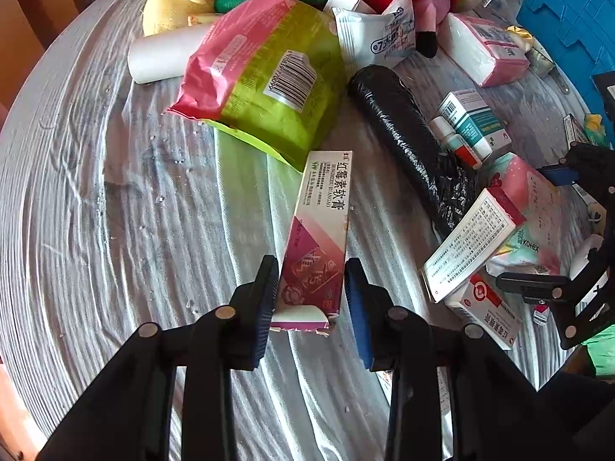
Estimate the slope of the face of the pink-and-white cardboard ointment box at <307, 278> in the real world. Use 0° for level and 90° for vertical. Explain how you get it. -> Normal (right, down, forward): [-0.17, -0.50, -0.85]
Up: [0.07, -0.24, -0.97]
Result: 22°.
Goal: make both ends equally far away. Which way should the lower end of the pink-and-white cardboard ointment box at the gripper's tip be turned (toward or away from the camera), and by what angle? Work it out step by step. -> Ends: lower <302, 335>; upper <330, 148>
Axis, upper to lower (right, down, forward): [-0.15, 0.87, -0.46]
Result: Turn it away from the camera by 29°.
